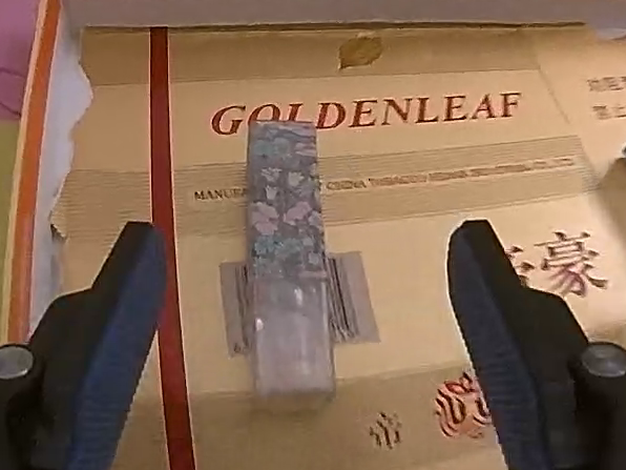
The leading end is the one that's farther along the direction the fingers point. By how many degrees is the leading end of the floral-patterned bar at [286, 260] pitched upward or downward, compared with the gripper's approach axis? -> 34° up
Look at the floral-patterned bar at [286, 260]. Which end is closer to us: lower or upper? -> Lower
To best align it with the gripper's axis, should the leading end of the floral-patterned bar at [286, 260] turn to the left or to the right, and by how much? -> Turn it 4° right
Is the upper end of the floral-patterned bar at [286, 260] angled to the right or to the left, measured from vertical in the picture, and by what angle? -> 3° left
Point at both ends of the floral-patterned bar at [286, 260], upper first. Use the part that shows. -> [279, 121] and [294, 399]
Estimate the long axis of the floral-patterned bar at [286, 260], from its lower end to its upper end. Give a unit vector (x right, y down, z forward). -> (-0.07, -0.90, 0.43)
